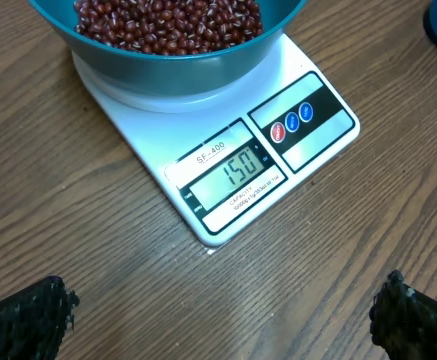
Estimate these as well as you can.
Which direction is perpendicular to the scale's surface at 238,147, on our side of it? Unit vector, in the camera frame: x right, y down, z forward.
(0.12, -0.23, -0.96)
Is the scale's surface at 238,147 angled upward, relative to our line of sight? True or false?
True.
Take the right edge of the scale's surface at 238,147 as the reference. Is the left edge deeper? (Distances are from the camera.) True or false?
False.
